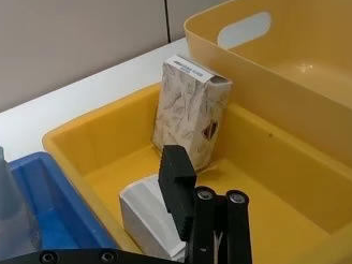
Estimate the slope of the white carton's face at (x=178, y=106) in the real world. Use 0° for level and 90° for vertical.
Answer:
81 degrees.
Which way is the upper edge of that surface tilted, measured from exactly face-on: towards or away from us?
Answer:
Towards.
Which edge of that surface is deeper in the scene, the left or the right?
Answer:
Left.
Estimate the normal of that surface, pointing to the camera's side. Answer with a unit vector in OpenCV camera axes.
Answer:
[-0.76, 0.25, -0.60]
